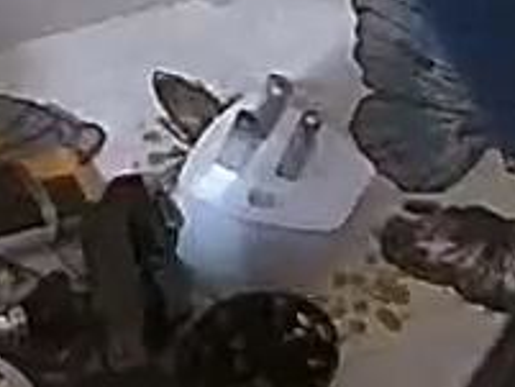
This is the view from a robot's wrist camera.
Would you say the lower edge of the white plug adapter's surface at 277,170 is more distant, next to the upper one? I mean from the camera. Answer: Nope
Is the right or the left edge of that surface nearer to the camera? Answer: The left edge
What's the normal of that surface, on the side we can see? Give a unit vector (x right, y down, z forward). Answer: [0.27, -0.60, -0.76]
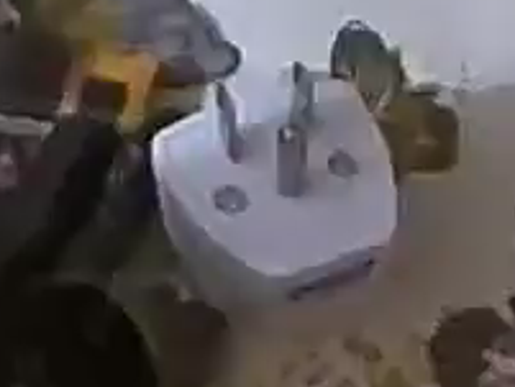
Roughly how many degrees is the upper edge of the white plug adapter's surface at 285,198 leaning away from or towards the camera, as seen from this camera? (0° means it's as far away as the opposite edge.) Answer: 21° away from the camera
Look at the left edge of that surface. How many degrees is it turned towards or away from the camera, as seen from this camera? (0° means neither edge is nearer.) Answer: 1° towards the camera
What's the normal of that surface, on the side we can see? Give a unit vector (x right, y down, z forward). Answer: [0.00, -0.37, -0.93]
